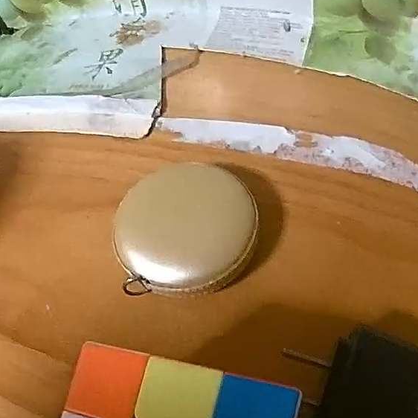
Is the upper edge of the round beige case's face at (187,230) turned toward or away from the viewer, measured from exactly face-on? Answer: Away
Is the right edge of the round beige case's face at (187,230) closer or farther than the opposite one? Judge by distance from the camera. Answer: Closer
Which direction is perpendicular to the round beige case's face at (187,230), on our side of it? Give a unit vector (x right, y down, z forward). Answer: x=-0.17, y=-0.50, z=-0.85
